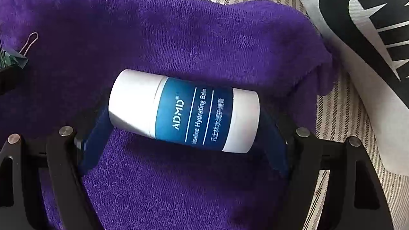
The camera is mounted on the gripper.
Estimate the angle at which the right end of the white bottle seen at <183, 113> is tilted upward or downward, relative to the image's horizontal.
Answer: 11 degrees down
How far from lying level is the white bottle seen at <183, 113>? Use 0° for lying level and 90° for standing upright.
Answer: 0 degrees
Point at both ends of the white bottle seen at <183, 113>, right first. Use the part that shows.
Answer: <258, 124> and <110, 95>
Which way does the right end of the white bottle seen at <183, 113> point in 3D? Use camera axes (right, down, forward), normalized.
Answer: x=0.98, y=0.18, z=0.05
